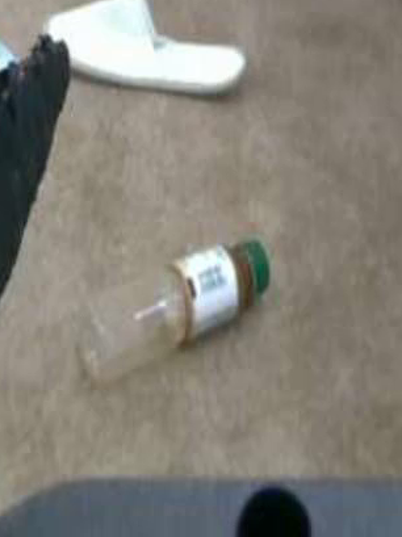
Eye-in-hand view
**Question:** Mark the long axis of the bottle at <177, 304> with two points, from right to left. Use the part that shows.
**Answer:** <268, 258> and <79, 353>

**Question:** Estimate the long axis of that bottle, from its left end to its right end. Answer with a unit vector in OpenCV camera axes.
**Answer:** (0.86, -0.30, 0.41)

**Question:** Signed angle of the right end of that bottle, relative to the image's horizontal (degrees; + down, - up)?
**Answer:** -27

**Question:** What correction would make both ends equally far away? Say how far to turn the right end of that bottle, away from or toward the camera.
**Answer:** turn it toward the camera by 22 degrees

